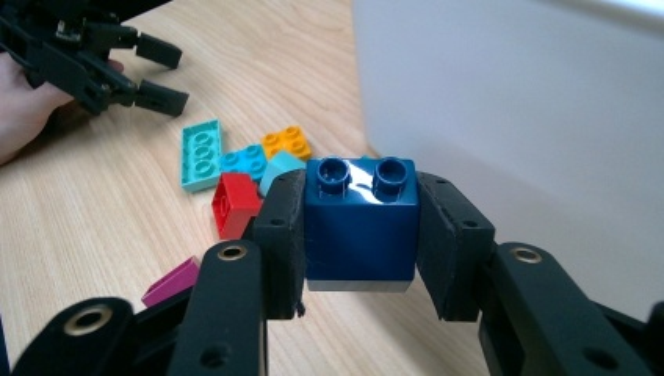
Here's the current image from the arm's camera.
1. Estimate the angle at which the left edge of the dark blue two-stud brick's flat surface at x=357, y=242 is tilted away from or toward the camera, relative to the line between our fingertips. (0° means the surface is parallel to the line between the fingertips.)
away by 4 degrees
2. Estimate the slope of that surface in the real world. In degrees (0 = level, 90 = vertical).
54 degrees
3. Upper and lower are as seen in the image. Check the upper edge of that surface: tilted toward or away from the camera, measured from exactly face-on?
toward
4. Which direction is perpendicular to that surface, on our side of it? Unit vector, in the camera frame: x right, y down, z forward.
(-0.06, 0.31, -0.95)
